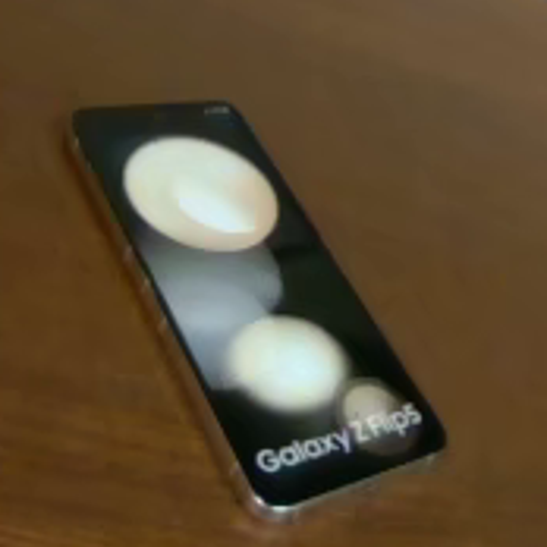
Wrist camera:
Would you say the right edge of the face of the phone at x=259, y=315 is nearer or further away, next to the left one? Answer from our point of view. further away
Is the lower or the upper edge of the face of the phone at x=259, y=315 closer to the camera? the lower edge
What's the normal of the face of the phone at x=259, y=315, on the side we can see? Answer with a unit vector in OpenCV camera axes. x=0.32, y=-0.66, z=-0.68
